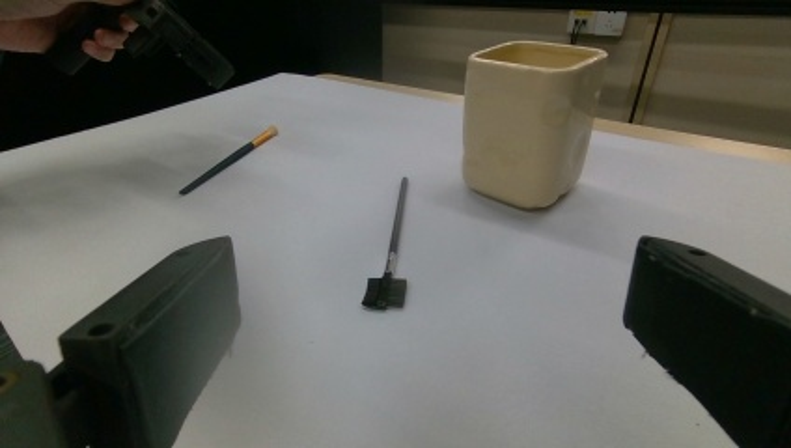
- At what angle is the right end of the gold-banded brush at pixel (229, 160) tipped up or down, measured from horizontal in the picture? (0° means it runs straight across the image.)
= up by 35°
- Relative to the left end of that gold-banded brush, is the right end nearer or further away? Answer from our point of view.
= further away
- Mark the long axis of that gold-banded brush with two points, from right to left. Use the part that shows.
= (276, 128) and (181, 194)
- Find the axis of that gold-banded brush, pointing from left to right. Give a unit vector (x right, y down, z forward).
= [0.31, -0.55, 0.77]
